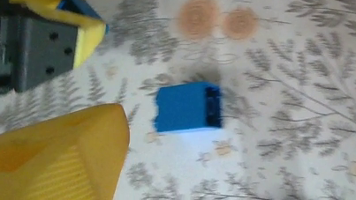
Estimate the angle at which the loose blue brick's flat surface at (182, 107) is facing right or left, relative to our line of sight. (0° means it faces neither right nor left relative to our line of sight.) Left by 30 degrees.
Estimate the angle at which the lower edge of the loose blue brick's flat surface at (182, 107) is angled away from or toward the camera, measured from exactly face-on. Toward the camera by 7 degrees.
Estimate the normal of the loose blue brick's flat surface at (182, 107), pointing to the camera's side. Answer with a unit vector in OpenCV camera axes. [-0.51, -0.13, -0.85]
